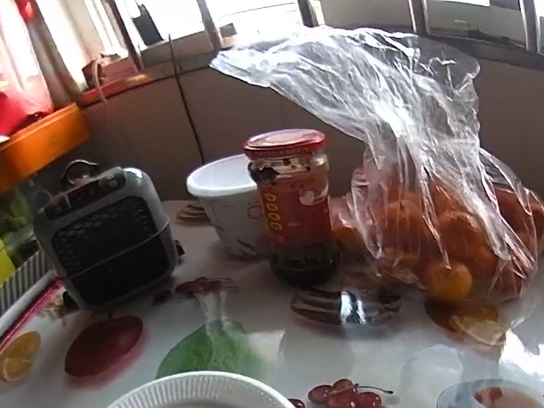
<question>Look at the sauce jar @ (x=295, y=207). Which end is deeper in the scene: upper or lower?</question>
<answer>The lower end.</answer>
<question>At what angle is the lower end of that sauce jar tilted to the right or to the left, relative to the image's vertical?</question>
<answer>7° to the right.</answer>
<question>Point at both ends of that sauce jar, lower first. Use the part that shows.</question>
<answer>(x=304, y=286) and (x=284, y=129)</answer>
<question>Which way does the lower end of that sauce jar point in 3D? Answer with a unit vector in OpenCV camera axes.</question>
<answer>x=0.13, y=0.92, z=0.38</answer>
